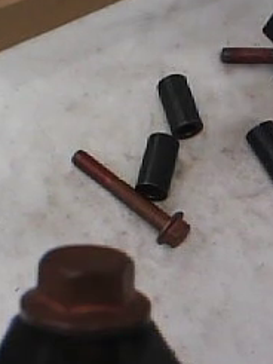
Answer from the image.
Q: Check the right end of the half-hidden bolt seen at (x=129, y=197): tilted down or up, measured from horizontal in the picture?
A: Down
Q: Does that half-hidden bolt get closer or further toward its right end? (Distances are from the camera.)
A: Closer
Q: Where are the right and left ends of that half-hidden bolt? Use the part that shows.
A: (x=185, y=239) and (x=74, y=155)
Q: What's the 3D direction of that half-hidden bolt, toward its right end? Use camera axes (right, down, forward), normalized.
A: (0.75, 0.57, -0.33)
